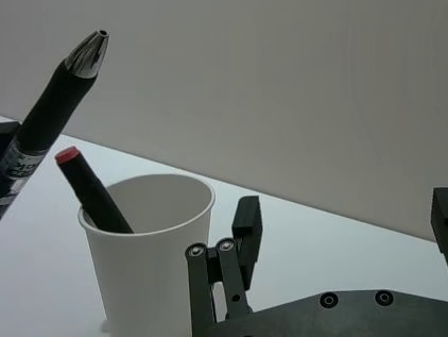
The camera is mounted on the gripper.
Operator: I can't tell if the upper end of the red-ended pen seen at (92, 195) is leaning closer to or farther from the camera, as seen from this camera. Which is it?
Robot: closer to the camera
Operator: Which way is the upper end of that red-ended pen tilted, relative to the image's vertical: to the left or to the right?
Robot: to the left
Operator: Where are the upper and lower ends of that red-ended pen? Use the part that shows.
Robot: (61, 151) and (123, 238)
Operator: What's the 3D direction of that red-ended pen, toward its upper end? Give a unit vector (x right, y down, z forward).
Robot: x=-0.47, y=-0.81, z=-0.36
